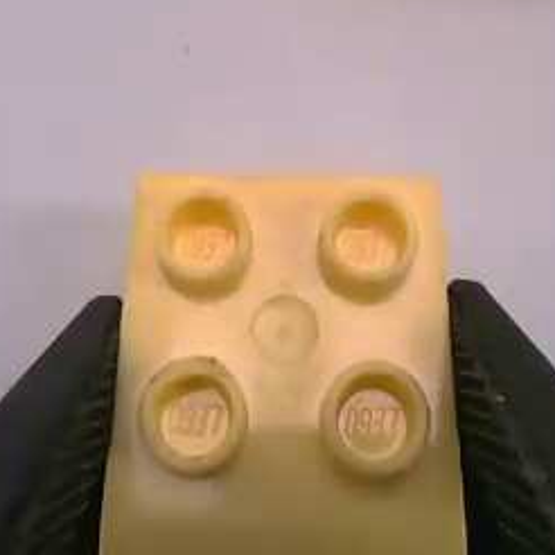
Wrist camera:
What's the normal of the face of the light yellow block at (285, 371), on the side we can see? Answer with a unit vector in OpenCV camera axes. (0.00, -0.22, -0.97)
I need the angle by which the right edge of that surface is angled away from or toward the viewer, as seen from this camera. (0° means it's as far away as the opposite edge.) 0°
